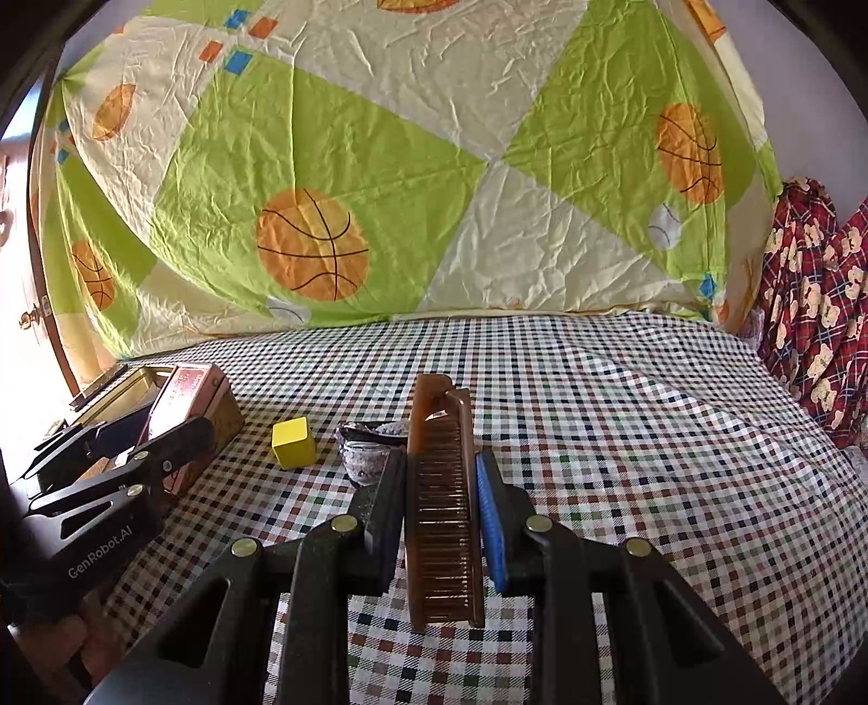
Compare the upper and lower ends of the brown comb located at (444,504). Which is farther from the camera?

the upper end

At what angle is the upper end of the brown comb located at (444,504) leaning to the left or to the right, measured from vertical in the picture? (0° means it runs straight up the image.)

to the left by 1 degree

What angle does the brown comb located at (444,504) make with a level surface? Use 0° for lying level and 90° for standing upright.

22 degrees

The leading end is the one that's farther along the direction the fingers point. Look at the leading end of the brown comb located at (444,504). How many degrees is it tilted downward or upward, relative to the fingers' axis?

upward by 37 degrees

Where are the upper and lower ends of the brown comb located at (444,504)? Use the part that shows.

(441,373) and (446,632)

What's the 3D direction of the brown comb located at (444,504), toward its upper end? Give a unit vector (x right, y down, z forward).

[0.00, -0.75, 0.67]

